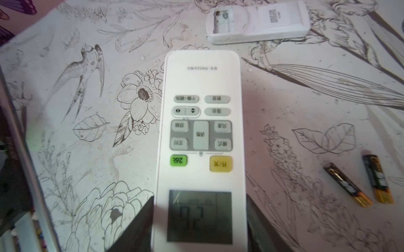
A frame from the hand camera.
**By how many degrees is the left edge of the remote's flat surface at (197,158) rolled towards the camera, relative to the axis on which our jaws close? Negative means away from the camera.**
-3

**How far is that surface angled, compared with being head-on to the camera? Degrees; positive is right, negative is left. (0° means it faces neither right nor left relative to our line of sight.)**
-3

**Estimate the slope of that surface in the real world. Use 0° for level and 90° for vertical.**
7 degrees.

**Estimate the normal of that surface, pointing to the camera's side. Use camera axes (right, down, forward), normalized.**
[-0.01, -0.23, -0.97]

